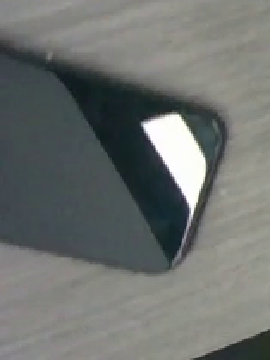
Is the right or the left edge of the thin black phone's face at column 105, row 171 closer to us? right
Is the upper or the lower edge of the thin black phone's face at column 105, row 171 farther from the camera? lower
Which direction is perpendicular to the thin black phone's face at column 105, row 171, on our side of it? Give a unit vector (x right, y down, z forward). [-0.32, 0.20, -0.93]
